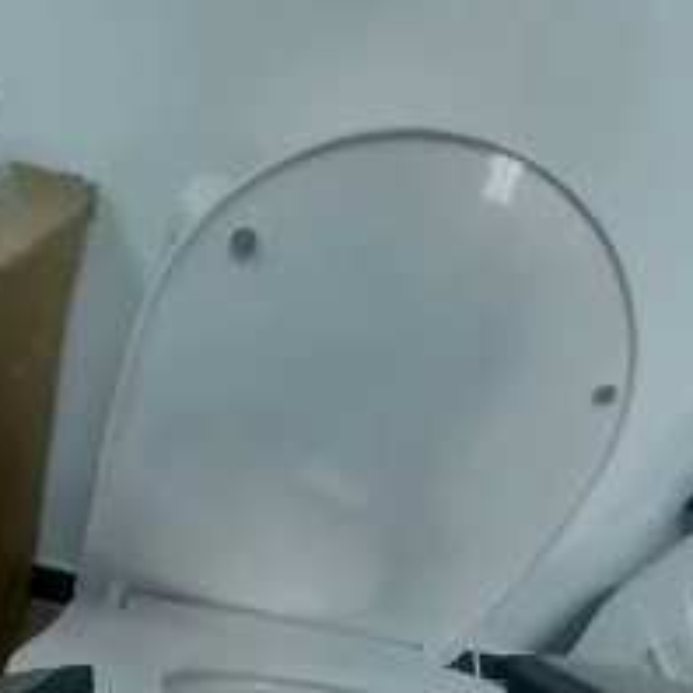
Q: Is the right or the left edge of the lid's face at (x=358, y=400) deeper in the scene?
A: right
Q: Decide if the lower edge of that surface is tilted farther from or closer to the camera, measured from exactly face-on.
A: farther
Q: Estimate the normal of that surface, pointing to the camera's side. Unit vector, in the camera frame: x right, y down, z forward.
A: x=0.16, y=0.35, z=-0.92
